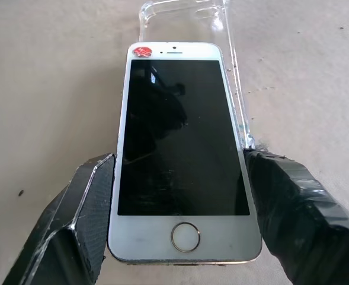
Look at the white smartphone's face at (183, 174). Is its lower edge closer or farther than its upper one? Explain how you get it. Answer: Normal (right, down, forward): (0.04, -0.51, -0.86)
Result: Closer
